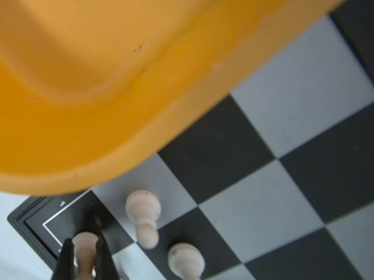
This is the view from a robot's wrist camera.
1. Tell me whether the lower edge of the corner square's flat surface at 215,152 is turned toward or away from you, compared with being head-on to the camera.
Away from me.
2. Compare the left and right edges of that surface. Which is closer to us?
The left edge.
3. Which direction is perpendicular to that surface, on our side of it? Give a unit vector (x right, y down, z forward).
(0.28, 0.27, -0.92)
